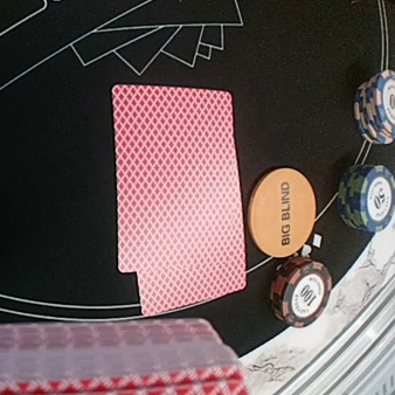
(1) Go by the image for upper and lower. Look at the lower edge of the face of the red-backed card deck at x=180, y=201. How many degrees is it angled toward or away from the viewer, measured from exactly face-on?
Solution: 7° away
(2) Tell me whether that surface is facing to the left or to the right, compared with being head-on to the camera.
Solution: right
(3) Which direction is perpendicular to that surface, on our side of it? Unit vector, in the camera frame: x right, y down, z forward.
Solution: (0.47, 0.10, -0.88)
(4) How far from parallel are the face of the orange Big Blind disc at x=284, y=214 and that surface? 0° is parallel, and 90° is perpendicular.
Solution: 1°
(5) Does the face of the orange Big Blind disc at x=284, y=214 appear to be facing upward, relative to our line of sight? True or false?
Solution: false
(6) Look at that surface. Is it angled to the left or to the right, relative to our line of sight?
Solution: right
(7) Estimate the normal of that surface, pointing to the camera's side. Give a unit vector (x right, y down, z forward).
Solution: (0.45, 0.09, -0.89)
